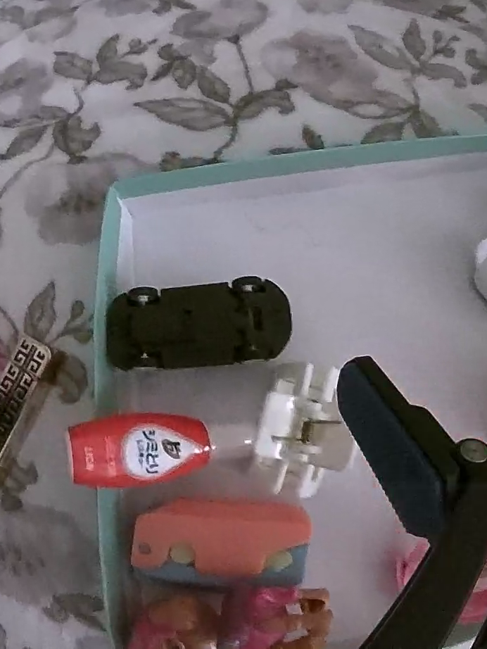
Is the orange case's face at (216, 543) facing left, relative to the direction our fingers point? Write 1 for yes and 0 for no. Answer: 1
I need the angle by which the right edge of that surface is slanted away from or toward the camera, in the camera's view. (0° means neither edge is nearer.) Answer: toward by 6 degrees
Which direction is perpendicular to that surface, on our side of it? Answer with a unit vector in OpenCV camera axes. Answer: (-0.05, -0.20, -0.98)
